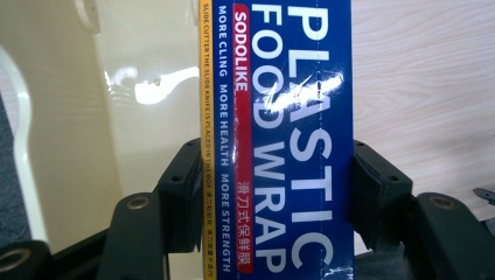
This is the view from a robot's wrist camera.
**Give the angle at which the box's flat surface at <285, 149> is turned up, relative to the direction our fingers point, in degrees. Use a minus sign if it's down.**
18

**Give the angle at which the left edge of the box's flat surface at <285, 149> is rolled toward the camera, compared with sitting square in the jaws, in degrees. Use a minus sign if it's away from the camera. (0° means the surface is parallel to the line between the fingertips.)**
5

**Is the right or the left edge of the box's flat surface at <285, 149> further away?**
The right edge.

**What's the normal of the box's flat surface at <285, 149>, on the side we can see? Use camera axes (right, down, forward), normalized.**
(0.09, -0.01, -1.00)

